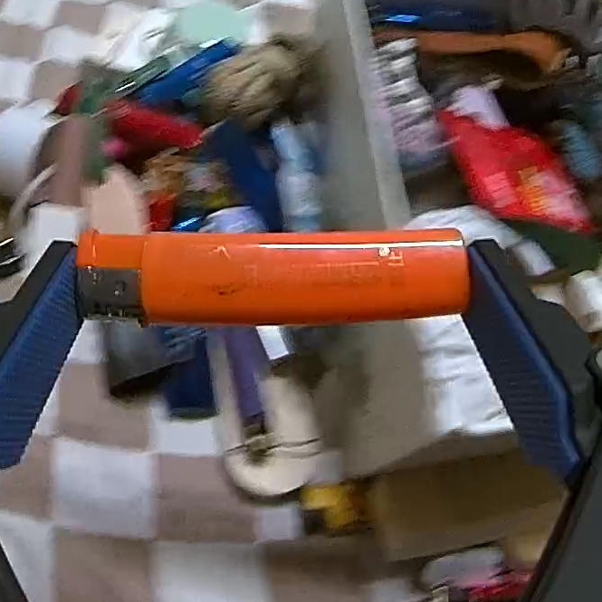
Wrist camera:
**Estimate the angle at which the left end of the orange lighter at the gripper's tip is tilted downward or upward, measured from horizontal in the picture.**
0 degrees

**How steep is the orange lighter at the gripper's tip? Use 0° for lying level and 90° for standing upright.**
10 degrees

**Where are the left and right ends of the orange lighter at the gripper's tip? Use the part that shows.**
(71,273) and (471,273)

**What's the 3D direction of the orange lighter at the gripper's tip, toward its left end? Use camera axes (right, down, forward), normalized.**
[-1.00, 0.01, -0.03]

